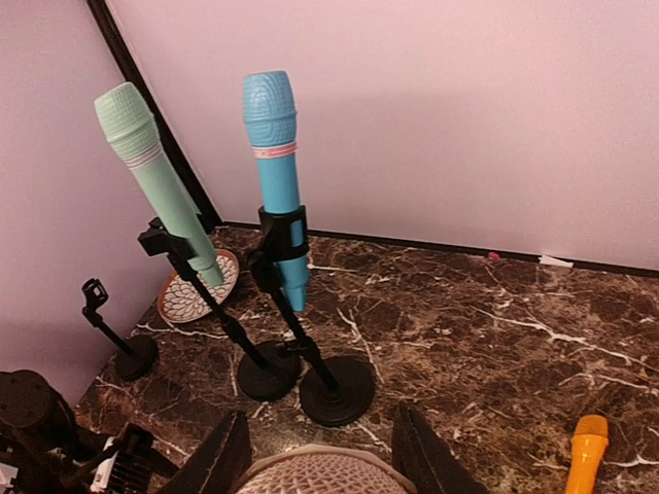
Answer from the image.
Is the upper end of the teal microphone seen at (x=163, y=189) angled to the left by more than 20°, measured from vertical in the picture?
yes
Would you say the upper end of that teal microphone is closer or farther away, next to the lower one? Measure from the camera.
closer
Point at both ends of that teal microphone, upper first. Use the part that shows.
(x=109, y=91) and (x=222, y=283)
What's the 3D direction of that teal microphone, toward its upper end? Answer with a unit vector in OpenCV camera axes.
[-0.22, -0.70, -0.68]
